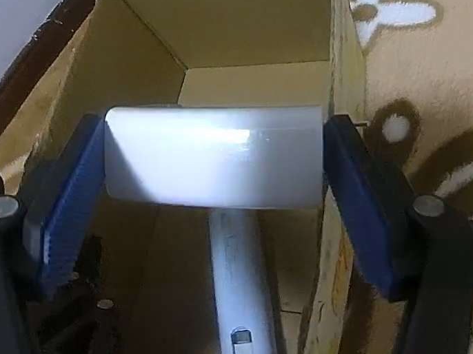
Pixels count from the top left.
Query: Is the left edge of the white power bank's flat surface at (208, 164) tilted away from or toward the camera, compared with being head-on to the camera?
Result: away
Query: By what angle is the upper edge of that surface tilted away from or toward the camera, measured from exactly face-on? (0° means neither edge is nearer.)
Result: toward by 18°
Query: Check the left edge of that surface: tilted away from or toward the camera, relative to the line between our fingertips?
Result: away
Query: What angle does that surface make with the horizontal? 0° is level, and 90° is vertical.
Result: 44°
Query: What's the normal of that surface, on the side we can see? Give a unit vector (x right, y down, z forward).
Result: x=-0.17, y=0.34, z=-0.93
